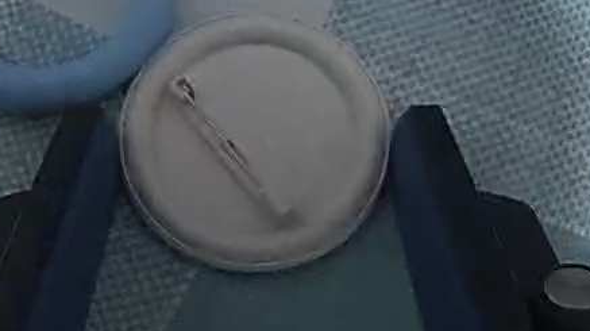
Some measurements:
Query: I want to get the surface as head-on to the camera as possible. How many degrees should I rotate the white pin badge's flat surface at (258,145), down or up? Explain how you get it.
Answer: Normal (right, down, forward): [0.02, -0.22, -0.97]
Result: turn it 14° down
